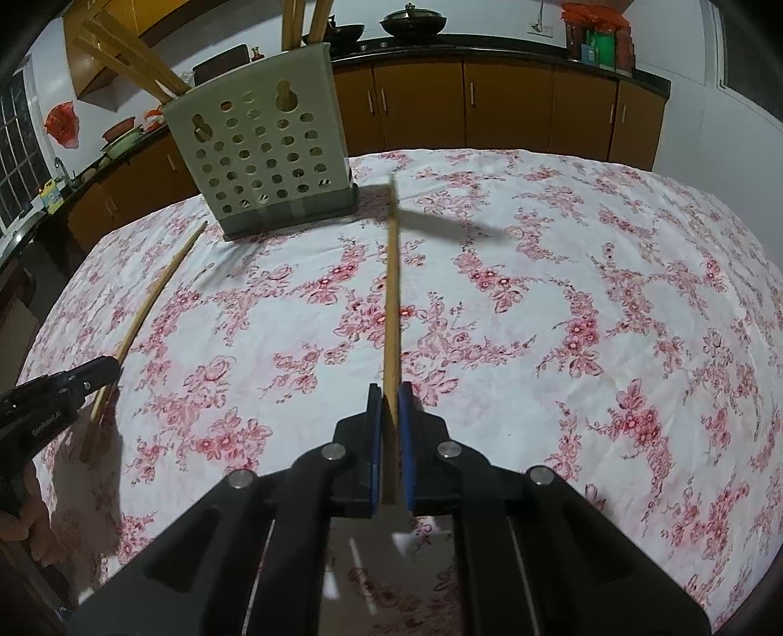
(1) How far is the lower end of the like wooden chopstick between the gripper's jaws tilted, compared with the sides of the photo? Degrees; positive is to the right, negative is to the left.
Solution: 0
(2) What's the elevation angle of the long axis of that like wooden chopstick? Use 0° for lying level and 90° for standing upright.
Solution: 2°.
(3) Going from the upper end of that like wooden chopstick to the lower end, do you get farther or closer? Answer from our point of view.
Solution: Closer.
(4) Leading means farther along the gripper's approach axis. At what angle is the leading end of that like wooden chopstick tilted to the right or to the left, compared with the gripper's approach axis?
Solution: To the right by 1°.
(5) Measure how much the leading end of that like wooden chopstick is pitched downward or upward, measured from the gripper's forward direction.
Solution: Upward by 35°.
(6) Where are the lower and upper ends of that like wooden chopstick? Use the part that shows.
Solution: (391,503) and (393,176)
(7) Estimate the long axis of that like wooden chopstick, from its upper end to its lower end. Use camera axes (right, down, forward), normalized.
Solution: x=-0.01, y=0.76, z=-0.65
